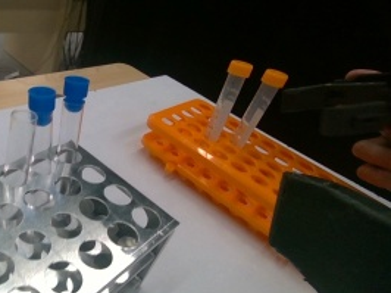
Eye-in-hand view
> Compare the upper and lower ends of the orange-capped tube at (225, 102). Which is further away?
lower
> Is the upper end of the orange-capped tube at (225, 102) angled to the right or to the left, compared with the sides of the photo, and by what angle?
right by 23°
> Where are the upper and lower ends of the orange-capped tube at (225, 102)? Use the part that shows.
(243, 61) and (209, 140)
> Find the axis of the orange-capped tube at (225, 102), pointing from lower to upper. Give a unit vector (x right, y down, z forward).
(0.32, -0.87, -0.37)
